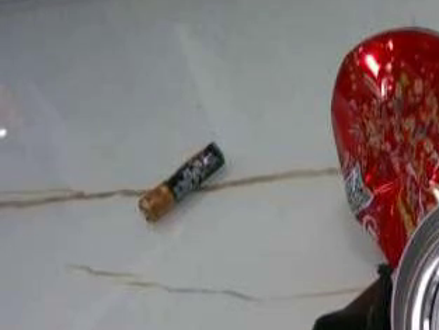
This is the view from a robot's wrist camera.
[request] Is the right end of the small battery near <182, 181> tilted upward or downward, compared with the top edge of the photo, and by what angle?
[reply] 39 deg up
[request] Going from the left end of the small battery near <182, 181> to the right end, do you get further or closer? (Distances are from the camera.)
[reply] further
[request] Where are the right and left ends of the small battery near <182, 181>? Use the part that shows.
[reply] <220, 151> and <143, 214>
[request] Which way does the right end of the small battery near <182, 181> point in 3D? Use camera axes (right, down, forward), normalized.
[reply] (0.80, -0.56, 0.22)
